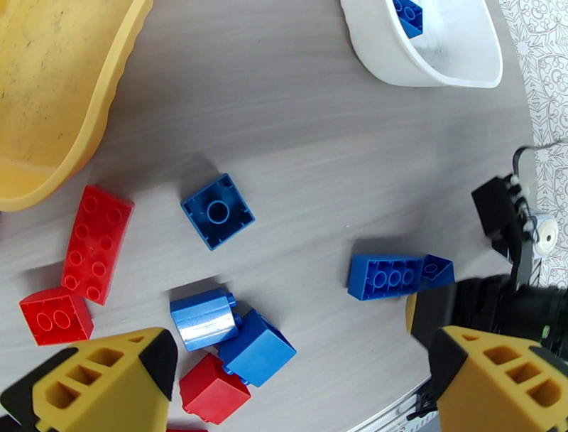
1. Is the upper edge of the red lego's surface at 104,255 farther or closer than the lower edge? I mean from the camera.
closer
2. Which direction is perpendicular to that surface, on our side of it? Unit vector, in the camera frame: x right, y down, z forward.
(0.42, 0.10, -0.90)
